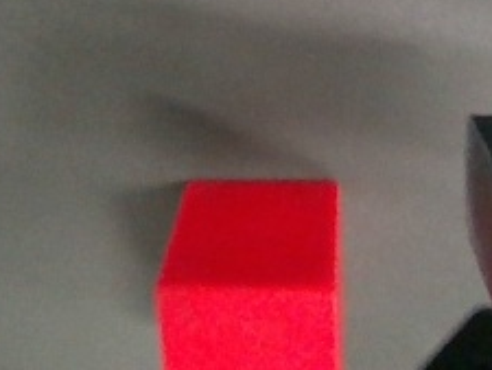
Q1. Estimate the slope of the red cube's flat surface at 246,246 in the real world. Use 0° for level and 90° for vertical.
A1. 87 degrees

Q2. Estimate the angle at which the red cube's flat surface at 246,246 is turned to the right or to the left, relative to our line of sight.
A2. 3 degrees to the left

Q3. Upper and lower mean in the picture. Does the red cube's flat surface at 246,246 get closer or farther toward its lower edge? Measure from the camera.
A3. Closer

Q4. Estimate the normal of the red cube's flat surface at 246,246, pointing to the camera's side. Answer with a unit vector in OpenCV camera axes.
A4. [-0.03, -0.81, -0.59]

